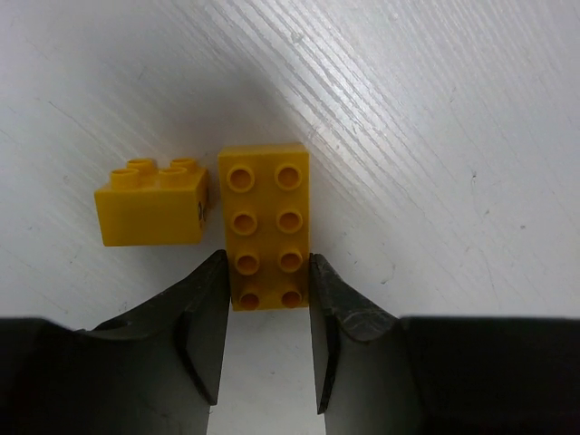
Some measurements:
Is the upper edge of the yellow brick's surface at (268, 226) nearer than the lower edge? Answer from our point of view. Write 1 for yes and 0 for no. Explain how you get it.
Normal (right, down, forward): [0.04, 0.34, -0.94]
Result: 1
